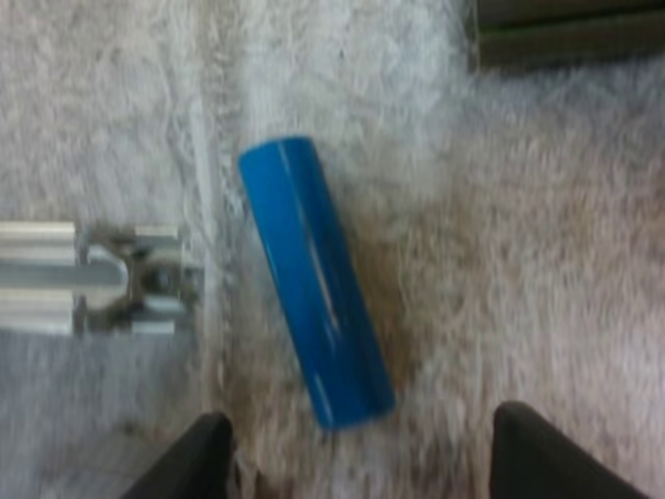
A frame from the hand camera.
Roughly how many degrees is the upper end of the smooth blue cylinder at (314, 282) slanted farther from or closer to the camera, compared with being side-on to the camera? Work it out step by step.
Ends: upper (269, 142); lower (361, 423)
Axis, lower to upper (right, down, forward): x=-0.31, y=-0.94, z=0.11
Result: 4° farther

